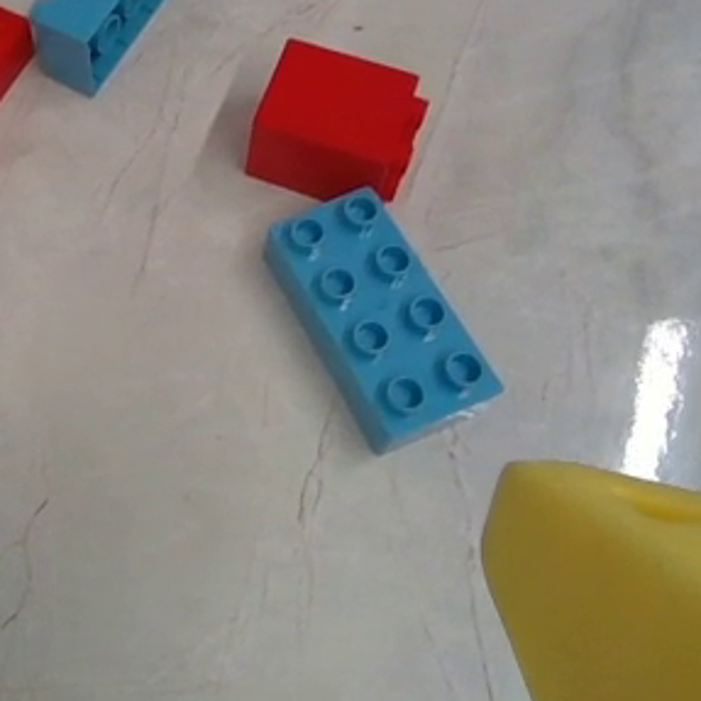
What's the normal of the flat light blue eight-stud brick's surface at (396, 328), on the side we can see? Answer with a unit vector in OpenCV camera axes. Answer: (0.15, -0.32, -0.94)
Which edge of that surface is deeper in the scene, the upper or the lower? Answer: Upper.
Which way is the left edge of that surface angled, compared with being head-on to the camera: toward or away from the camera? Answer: Toward.
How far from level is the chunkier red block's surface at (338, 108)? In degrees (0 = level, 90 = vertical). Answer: 1°.
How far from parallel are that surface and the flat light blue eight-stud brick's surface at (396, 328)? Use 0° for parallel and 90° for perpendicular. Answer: 2°.
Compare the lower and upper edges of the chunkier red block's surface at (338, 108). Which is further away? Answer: Upper.
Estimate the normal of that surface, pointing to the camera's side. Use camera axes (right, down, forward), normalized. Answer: (0.19, -0.31, -0.93)
